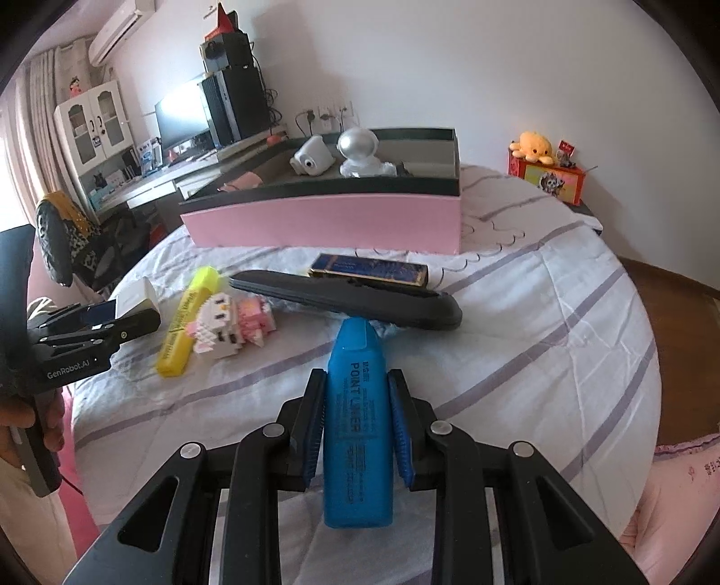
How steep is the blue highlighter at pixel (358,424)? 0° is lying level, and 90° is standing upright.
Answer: 1 degree
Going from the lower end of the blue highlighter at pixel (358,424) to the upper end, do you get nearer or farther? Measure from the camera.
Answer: farther
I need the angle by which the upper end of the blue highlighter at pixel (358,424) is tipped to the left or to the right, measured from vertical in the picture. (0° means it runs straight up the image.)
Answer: 0 degrees
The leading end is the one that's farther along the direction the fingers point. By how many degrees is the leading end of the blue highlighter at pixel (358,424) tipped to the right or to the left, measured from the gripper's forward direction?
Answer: 1 degree right
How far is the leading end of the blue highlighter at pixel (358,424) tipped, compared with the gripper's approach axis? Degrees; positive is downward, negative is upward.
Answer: -31
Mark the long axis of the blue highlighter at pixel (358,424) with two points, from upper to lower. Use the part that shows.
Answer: (358,317) and (357,529)
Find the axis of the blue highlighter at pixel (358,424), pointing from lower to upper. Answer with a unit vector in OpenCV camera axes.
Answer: (-0.01, -0.68, 0.74)
